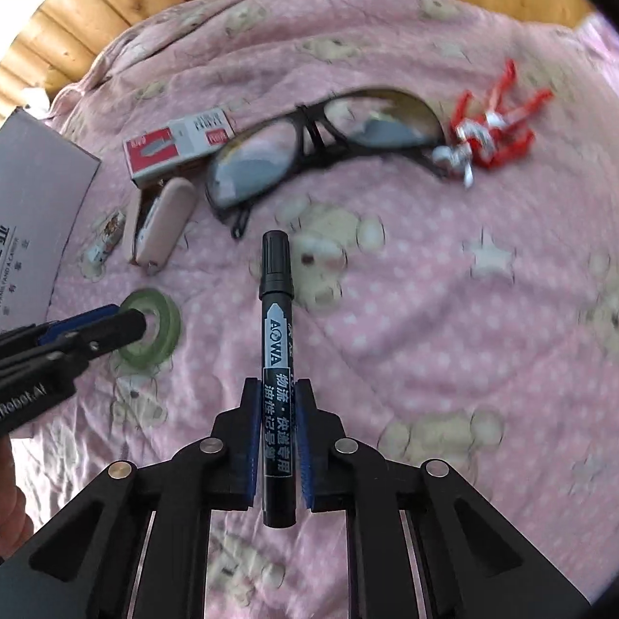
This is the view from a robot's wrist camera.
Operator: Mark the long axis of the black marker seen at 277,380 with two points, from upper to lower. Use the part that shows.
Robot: 276,230 and 278,528
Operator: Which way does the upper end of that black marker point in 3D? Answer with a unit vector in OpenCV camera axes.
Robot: (-0.04, -0.94, 0.34)
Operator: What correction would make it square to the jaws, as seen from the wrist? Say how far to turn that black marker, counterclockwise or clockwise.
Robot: 0 degrees.
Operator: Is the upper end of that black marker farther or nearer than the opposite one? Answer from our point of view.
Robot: Farther.
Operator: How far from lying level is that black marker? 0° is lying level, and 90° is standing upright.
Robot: 8 degrees.
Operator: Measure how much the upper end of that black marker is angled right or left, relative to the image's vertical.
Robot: 0 degrees.
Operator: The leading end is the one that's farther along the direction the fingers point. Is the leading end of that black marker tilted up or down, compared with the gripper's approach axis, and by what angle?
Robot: 55 degrees up.
